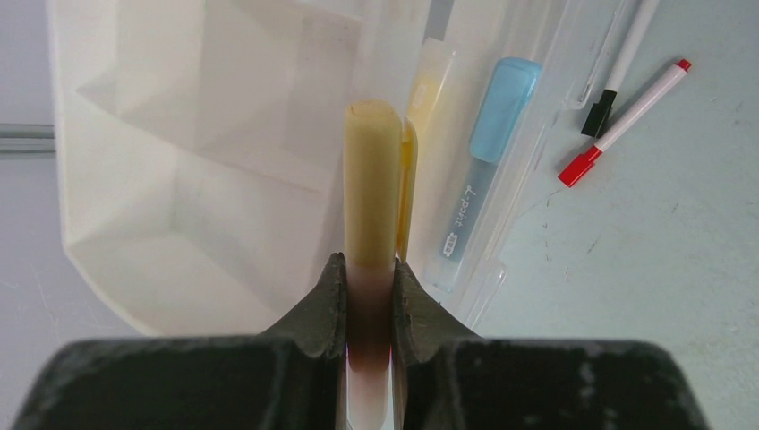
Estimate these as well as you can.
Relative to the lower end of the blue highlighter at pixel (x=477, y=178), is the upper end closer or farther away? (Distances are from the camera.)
Closer
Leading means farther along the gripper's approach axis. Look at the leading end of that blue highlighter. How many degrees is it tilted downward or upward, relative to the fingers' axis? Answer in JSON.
{"direction": "up", "degrees": 64}
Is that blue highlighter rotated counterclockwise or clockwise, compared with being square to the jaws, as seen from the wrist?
CW
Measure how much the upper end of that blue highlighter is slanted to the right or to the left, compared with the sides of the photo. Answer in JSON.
{"direction": "right", "degrees": 19}
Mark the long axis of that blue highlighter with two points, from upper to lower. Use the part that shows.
(x=519, y=58) and (x=439, y=287)
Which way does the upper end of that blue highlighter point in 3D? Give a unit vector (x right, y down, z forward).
[0.22, -0.89, -0.40]
